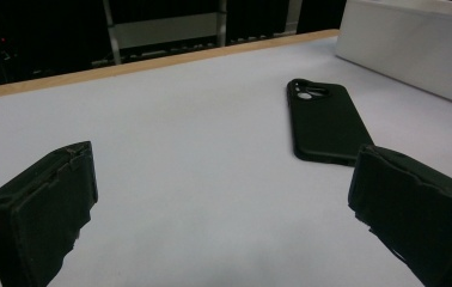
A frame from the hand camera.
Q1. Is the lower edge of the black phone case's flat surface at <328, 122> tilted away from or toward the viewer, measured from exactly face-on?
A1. Toward the viewer.

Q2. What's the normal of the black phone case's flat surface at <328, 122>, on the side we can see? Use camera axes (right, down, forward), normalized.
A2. [0.06, -0.78, -0.62]

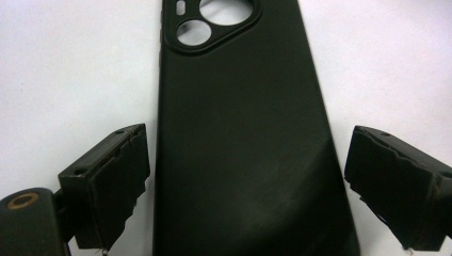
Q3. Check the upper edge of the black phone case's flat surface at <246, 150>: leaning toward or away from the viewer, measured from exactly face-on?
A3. Away from the viewer.

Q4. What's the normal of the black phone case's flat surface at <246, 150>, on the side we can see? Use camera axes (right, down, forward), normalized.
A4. [0.02, -0.35, -0.94]

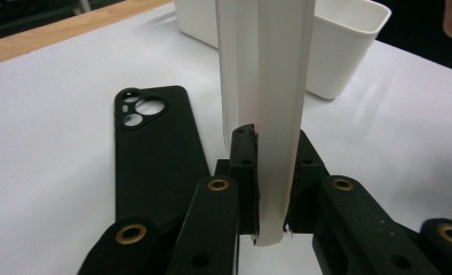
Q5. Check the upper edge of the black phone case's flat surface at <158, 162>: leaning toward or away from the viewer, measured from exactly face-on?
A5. Away from the viewer.

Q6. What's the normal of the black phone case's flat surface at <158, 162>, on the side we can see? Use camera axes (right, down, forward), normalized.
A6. [0.08, -0.65, -0.76]

